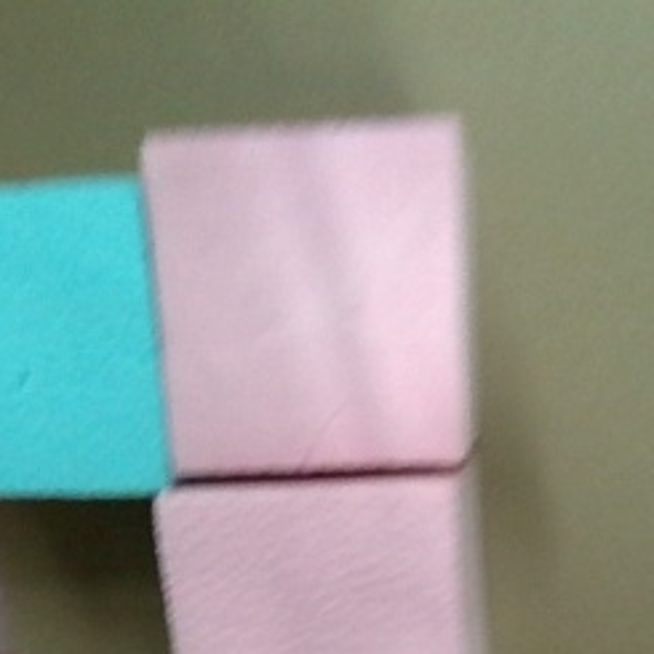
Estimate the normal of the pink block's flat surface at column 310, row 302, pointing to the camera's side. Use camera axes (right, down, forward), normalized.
(-0.17, 0.01, -0.98)

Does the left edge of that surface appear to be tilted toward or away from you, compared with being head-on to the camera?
Away from me

